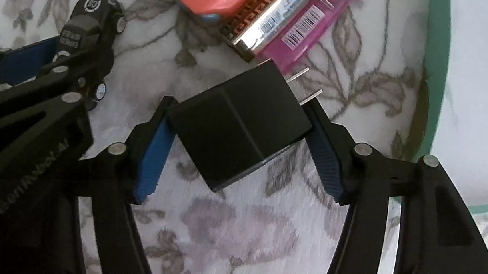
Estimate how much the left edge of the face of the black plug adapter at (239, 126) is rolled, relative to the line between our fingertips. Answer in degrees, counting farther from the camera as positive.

1

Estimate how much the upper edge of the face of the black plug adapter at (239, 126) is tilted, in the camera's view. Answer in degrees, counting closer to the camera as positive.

2

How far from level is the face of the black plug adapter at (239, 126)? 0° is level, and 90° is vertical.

7 deg

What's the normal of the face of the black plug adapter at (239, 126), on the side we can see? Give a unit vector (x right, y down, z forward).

x=0.02, y=0.08, z=-1.00

